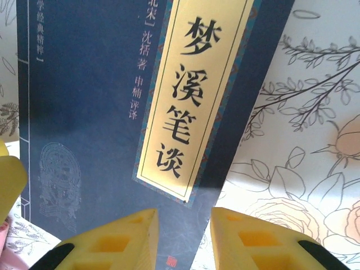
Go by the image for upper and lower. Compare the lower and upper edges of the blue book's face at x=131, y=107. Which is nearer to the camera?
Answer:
The upper edge.
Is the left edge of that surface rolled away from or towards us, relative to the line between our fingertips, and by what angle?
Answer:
22° away from us.
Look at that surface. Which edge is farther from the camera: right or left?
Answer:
The left edge.
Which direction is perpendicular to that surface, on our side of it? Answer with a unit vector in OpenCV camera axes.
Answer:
[-0.38, 0.27, -0.88]
